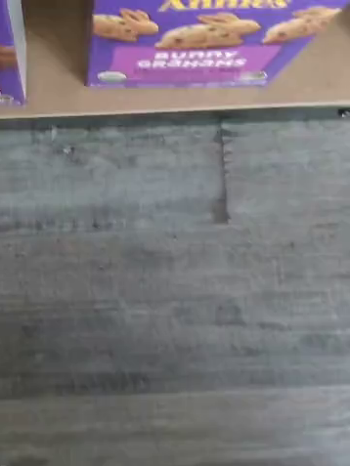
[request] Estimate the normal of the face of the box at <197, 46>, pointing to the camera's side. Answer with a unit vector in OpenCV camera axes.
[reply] (0.01, 1.00, -0.08)
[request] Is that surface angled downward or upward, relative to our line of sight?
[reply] Down
